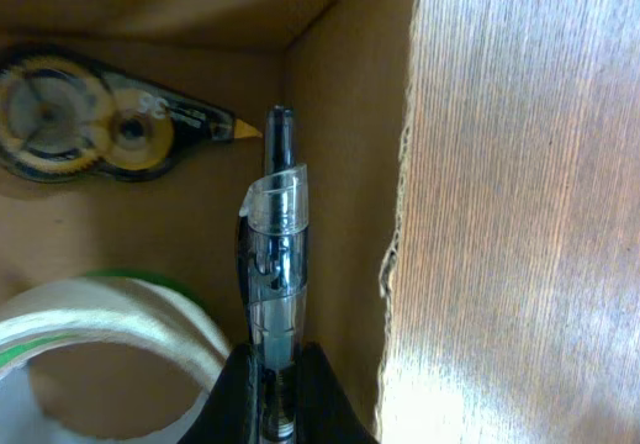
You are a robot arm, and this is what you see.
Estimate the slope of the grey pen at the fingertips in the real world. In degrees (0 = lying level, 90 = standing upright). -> 4 degrees
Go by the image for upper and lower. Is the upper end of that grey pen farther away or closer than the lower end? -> closer
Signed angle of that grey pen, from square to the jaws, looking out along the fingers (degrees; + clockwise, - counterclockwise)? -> 1
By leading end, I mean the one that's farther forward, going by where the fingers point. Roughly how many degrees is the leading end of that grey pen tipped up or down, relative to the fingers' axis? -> up by 72 degrees
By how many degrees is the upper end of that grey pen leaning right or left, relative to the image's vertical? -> right by 2 degrees
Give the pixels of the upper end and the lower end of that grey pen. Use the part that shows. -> (x=281, y=106) and (x=272, y=442)
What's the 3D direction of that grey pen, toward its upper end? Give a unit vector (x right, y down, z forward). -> (0.04, -0.99, -0.14)
